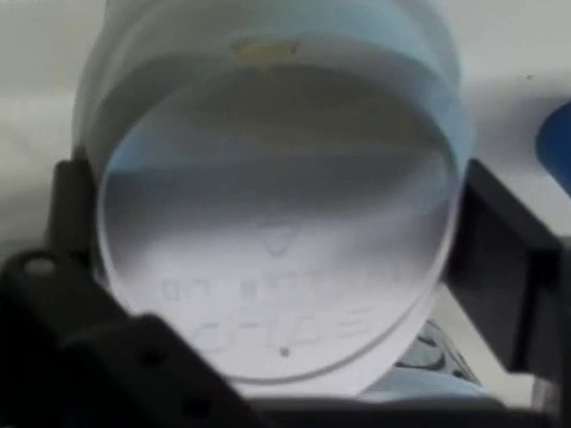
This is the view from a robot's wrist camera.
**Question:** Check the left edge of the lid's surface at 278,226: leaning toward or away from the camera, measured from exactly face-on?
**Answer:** toward the camera

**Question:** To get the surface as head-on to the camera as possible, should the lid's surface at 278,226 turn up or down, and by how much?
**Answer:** turn it up by 29°

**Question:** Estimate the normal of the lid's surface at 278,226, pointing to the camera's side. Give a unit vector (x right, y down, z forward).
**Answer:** x=0.18, y=0.46, z=-0.87

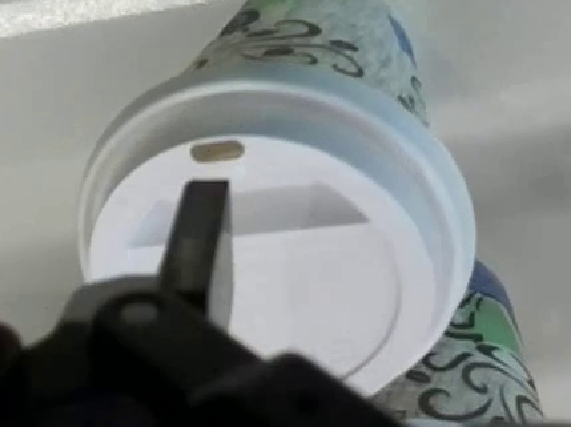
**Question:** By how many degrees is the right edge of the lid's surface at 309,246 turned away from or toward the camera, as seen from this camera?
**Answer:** toward the camera by 8°

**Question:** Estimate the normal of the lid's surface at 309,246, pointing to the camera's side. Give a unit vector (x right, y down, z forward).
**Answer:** x=-0.12, y=0.60, z=-0.79

